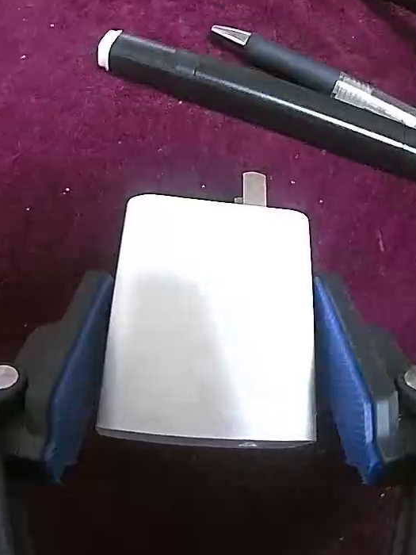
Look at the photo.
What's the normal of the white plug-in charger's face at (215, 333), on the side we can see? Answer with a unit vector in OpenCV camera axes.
(0.08, -0.36, -0.93)
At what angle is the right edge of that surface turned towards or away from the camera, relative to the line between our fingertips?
4° away from the camera
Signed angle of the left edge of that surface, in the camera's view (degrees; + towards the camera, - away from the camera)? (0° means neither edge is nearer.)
5
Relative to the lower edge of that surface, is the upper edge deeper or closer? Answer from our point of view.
deeper
